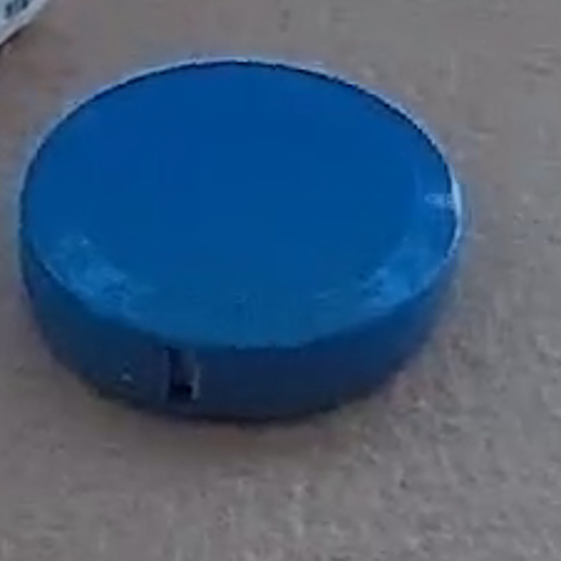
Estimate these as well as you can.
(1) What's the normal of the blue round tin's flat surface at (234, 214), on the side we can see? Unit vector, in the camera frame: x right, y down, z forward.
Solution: (0.09, -0.69, -0.72)
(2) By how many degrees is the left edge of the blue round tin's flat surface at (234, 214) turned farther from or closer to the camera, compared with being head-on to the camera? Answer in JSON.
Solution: {"direction": "closer", "degrees": 6}
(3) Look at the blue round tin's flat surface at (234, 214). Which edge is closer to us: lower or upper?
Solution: lower
